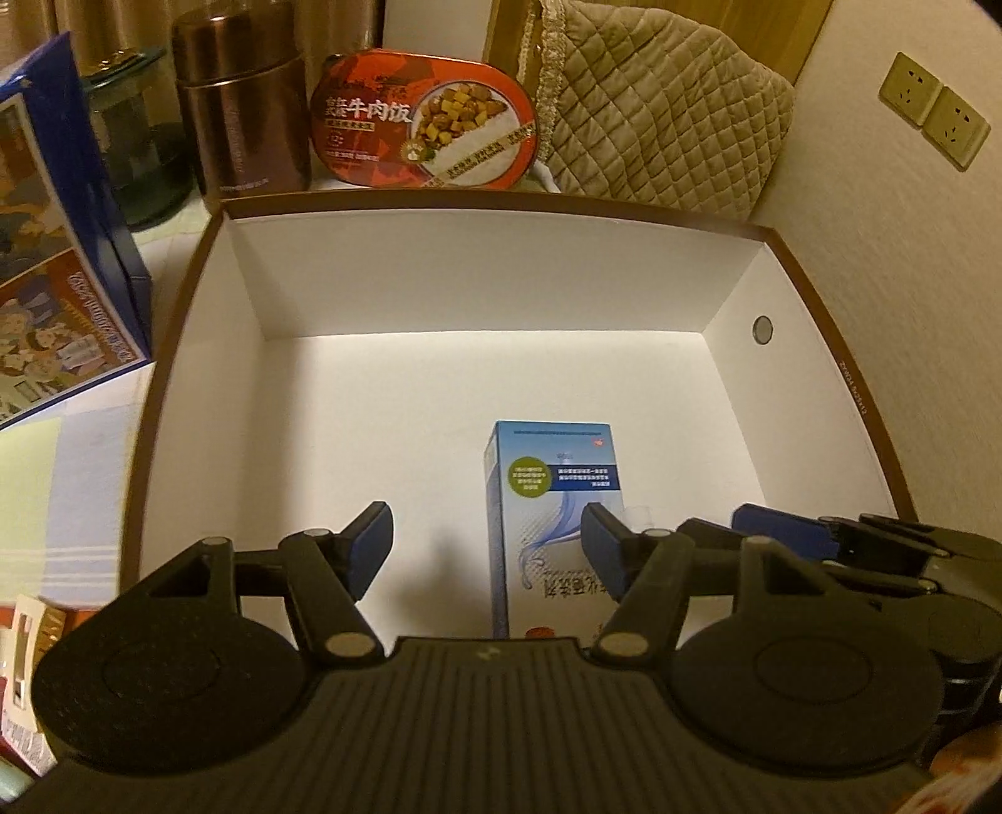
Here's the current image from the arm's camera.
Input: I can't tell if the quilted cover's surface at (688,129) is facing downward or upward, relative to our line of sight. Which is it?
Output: Down
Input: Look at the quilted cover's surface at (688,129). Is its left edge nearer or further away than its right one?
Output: Nearer
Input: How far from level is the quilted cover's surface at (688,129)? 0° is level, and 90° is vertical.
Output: 81 degrees
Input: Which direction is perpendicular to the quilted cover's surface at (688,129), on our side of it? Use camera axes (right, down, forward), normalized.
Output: (0.35, 0.76, -0.55)
